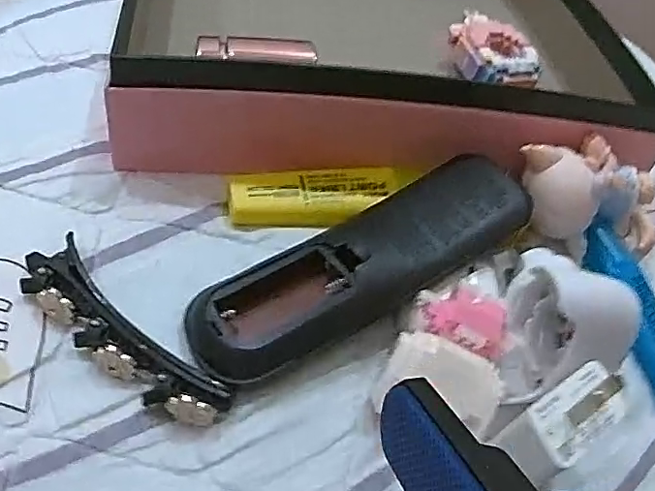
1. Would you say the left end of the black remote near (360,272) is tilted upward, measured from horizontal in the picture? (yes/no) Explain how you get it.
Ends: left (197,360); right (516,174)
Result: No.
